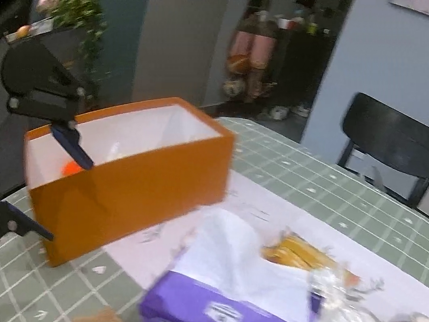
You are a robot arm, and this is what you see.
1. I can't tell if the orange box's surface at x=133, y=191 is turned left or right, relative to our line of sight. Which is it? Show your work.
Normal (right, down, forward): x=0.53, y=0.46, z=-0.71
Result: Right
